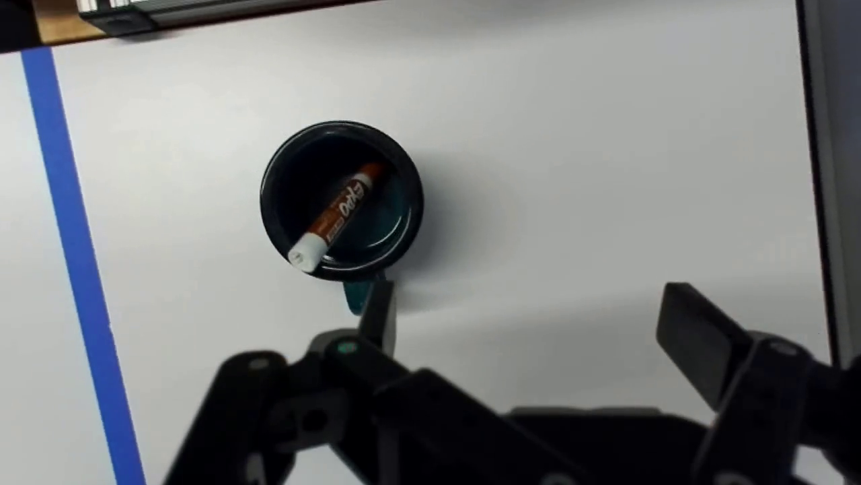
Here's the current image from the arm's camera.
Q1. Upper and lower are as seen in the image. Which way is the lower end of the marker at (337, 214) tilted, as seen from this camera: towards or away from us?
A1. Towards.

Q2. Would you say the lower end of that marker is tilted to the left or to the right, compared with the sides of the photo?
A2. Left.

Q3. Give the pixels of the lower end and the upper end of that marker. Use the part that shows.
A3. (296, 267) and (376, 161)

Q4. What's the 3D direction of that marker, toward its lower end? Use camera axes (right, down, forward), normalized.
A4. [-0.30, 0.63, -0.72]

